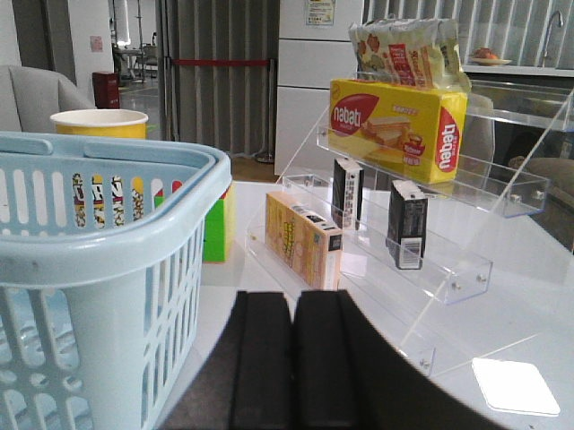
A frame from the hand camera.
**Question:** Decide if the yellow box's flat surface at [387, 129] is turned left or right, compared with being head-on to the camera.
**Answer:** left

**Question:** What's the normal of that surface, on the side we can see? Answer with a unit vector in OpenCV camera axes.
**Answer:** (-0.88, 0.18, -0.43)

